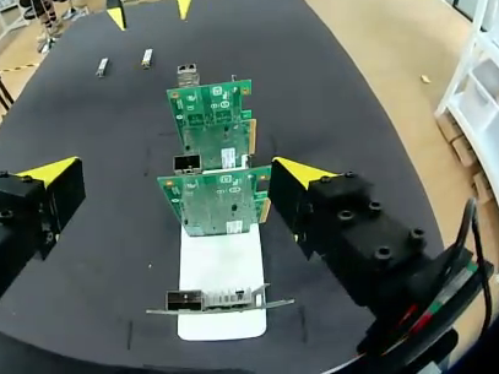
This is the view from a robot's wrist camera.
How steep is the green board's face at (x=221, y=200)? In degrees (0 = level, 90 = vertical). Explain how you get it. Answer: Normal (right, down, forward): (0.15, 0.89, -0.43)
Up: (0.01, -0.43, -0.90)
Result: 89°
